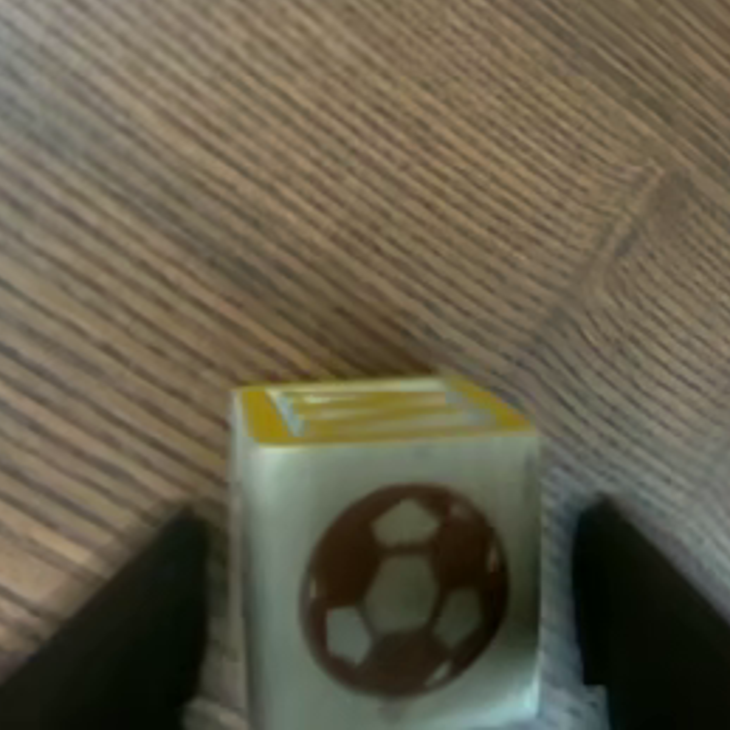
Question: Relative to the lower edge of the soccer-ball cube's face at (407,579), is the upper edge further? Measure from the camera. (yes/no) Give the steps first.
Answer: Normal (right, down, forward): [0.22, 0.16, -0.96]
Result: no

